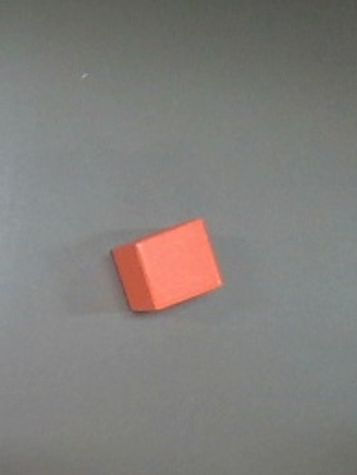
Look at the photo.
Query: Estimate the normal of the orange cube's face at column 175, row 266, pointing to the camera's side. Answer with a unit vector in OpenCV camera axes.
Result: [0.39, -0.07, -0.92]
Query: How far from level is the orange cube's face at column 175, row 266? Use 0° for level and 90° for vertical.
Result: 1 degree.
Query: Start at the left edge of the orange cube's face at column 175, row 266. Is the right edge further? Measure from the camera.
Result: Yes.
